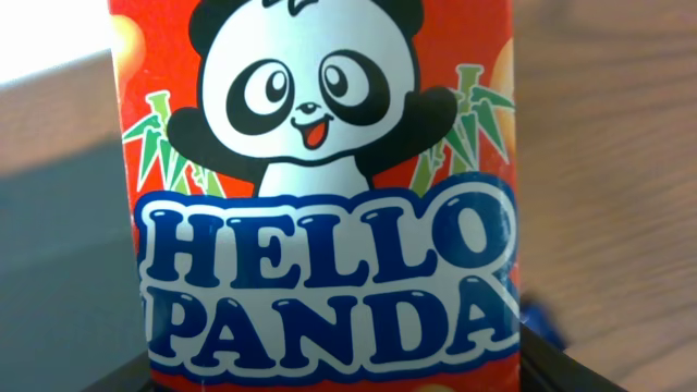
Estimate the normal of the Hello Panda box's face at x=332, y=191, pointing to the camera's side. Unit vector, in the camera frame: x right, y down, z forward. (-0.01, 0.01, -1.00)
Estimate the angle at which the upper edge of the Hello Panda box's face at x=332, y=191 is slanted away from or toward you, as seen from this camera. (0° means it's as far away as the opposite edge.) 0 degrees
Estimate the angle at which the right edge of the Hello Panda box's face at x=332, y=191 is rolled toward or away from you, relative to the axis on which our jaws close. 1 degree toward me
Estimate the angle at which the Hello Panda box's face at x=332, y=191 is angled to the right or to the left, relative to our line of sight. 3 degrees to the left
